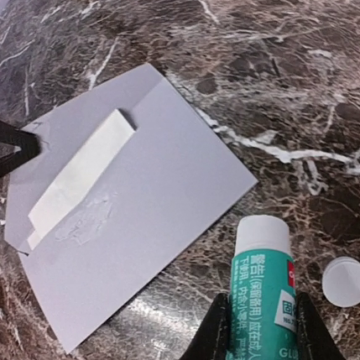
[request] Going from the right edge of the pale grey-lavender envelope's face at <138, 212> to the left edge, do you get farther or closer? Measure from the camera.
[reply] Farther.
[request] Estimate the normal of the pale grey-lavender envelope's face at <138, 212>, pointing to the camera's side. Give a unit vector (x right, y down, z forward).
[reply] [-0.46, -0.16, -0.87]
